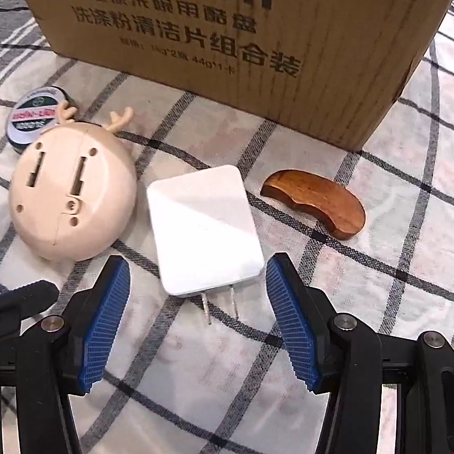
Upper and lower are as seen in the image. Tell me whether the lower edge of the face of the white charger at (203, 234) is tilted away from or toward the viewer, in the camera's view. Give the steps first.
Normal (right, down, forward): [-0.01, -0.27, -0.96]
Result: Toward.
